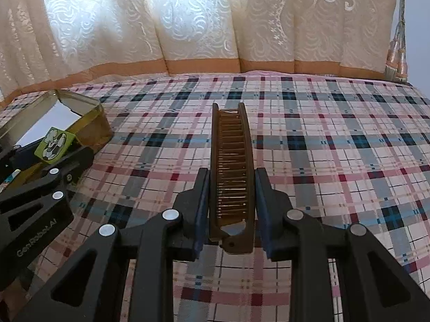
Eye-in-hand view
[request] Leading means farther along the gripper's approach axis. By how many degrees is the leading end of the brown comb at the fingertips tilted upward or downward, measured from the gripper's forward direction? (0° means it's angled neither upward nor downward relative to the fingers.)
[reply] 36° up.
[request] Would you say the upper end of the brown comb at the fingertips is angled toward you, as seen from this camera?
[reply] No.
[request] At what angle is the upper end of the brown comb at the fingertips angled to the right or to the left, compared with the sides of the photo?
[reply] 2° left.
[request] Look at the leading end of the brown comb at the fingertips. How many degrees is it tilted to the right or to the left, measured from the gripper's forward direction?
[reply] 2° left.
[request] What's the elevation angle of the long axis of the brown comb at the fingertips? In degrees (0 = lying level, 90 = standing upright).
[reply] 15°.
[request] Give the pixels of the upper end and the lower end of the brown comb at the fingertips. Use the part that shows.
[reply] 228,103 and 233,254
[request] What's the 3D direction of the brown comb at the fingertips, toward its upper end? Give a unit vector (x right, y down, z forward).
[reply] x=0.01, y=-0.88, z=0.47
